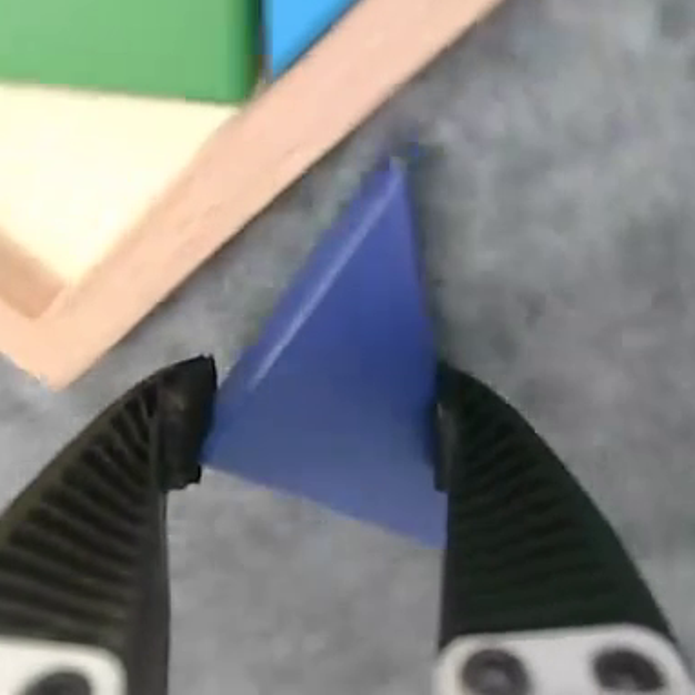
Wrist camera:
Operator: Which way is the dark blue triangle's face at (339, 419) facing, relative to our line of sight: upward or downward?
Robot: Downward.
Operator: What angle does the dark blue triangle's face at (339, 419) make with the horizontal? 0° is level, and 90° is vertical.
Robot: 15°.
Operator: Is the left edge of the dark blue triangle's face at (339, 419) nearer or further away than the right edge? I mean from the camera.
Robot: Nearer.
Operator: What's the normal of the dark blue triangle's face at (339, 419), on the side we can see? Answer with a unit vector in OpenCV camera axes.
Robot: (0.17, 0.58, -0.80)
